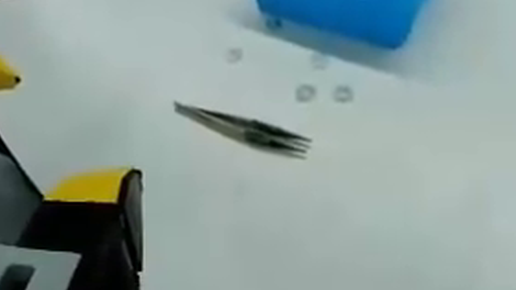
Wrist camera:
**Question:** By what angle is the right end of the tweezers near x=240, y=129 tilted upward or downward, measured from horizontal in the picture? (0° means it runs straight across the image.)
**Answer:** downward by 17 degrees

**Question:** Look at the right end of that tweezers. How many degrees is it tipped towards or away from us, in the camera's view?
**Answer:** towards us by 28 degrees

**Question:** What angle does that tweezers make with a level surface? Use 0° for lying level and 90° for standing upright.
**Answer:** 0 degrees

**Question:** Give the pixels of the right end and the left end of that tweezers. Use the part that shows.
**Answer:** x=308, y=148 and x=173, y=106

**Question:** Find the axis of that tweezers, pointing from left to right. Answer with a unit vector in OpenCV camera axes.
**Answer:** (0.88, 0.26, -0.40)

